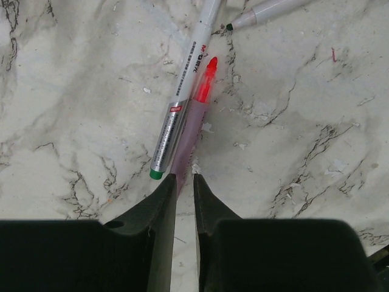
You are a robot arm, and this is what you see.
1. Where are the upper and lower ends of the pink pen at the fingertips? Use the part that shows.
<215, 57> and <171, 193>
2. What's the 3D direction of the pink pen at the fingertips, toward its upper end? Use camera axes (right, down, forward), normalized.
[0.30, -0.87, -0.38]
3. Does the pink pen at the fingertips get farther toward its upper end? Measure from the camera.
Nope.
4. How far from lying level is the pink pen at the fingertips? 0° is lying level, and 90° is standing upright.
1 degree.
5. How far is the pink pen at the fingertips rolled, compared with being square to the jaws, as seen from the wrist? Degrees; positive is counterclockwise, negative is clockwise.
-19
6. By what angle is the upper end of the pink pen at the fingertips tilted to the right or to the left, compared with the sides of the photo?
18 degrees to the right.
